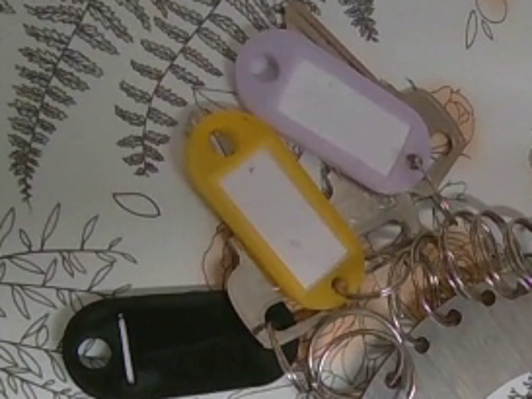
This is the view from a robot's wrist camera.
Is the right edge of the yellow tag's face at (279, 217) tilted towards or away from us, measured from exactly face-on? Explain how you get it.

Normal (right, down, forward): x=0.26, y=-0.23, z=-0.94
Result: away

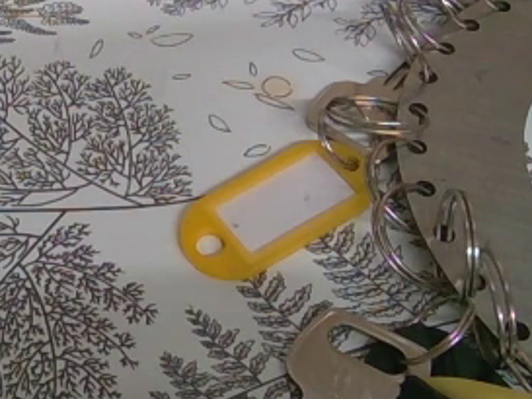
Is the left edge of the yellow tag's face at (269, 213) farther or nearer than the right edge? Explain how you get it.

Normal (right, down, forward): x=0.12, y=-0.54, z=-0.83
Result: nearer

